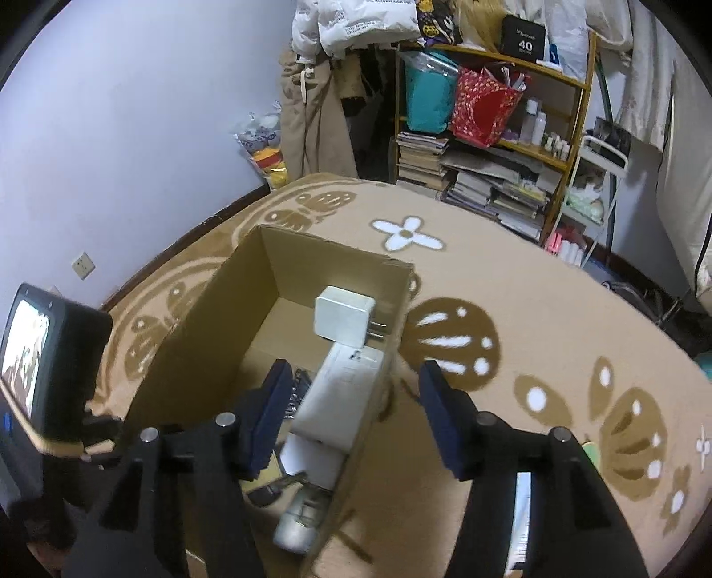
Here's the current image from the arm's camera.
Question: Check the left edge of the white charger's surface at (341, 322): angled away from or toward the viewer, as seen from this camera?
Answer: Away.

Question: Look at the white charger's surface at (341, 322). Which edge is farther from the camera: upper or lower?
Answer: Lower.

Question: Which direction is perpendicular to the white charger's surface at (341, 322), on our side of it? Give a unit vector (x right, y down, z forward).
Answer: x=-0.32, y=0.44, z=-0.84

